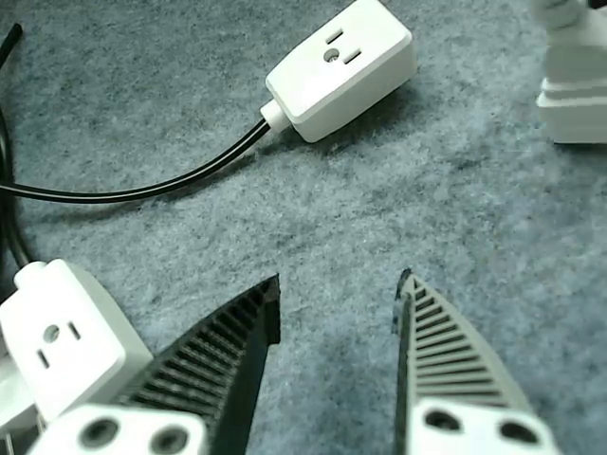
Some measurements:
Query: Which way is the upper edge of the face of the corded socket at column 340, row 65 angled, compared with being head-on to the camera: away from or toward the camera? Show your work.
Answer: Normal (right, down, forward): x=-0.33, y=-0.29, z=-0.90
Result: Away.
